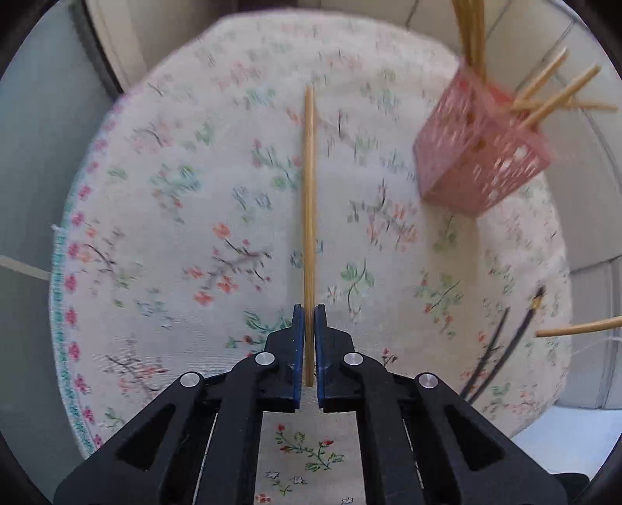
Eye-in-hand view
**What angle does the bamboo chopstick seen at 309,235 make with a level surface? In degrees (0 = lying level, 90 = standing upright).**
4 degrees.

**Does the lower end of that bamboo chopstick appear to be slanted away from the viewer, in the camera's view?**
No.

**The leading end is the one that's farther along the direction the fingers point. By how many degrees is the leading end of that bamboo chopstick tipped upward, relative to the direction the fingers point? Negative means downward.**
56

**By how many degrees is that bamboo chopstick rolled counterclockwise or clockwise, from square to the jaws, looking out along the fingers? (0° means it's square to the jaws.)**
0 degrees.

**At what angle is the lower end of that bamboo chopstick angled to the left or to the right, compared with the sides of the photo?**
0 degrees.

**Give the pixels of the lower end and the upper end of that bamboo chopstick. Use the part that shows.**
309,386 and 309,86

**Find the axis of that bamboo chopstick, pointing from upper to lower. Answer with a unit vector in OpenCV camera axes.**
x=0.00, y=0.95, z=-0.32

